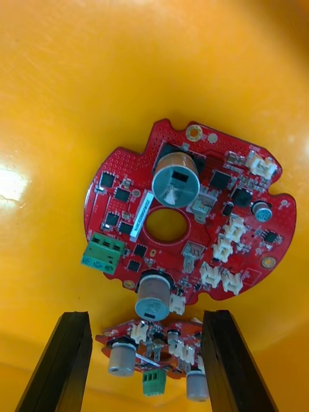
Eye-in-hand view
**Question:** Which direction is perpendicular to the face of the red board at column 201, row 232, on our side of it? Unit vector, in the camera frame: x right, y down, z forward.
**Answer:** [-0.10, 0.49, -0.86]

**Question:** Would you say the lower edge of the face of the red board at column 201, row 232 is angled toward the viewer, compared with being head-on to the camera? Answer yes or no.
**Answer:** No.

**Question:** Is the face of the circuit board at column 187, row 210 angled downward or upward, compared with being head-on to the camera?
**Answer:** Downward.

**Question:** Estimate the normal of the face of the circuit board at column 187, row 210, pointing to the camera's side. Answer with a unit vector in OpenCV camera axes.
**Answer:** [-0.10, 0.49, -0.86]

